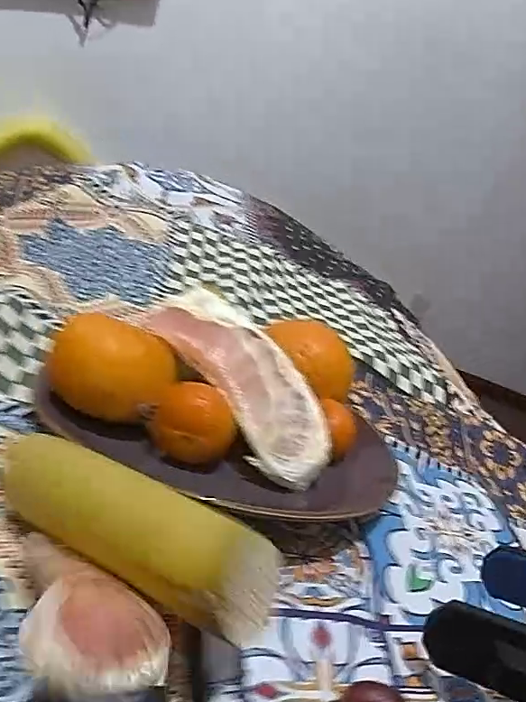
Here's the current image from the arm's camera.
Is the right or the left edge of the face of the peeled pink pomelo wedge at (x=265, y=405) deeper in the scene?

The right edge

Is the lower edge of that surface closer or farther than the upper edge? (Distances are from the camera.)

Closer

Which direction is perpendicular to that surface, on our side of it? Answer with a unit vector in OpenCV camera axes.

(0.35, -0.60, -0.72)

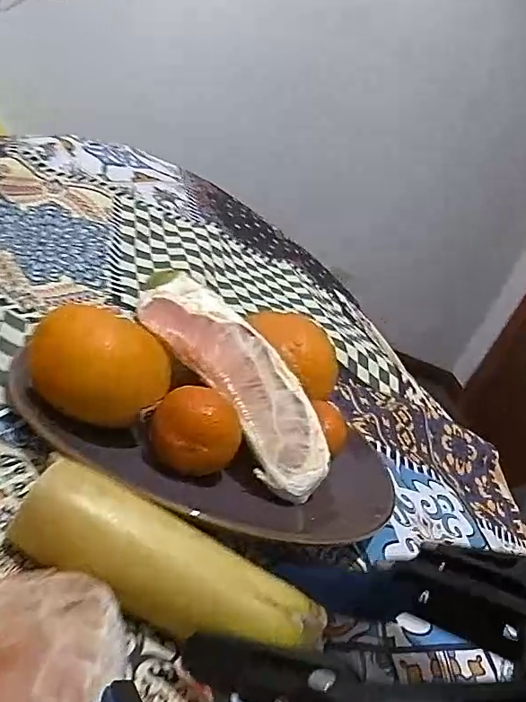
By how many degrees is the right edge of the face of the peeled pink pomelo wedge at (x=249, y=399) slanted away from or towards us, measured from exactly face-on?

Away from us by 28 degrees

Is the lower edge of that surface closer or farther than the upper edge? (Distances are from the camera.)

Closer

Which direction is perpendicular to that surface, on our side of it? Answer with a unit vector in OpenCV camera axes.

(0.43, -0.53, -0.73)

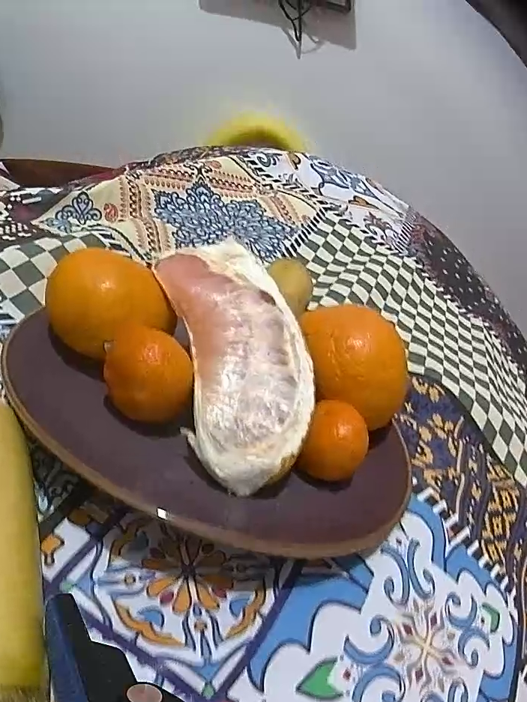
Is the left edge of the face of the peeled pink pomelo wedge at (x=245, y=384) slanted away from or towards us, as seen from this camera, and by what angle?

Towards us by 6 degrees

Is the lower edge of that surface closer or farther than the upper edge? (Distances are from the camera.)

Closer

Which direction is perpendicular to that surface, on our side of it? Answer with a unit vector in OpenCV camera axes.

(0.12, -0.56, -0.82)

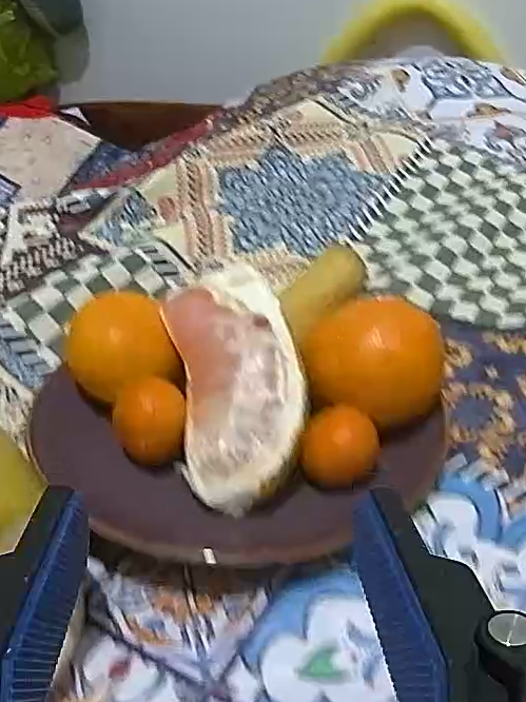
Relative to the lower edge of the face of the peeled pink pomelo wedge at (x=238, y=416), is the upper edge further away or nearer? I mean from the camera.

Further away

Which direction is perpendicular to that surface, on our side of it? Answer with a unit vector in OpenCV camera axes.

(-0.25, -0.49, -0.83)

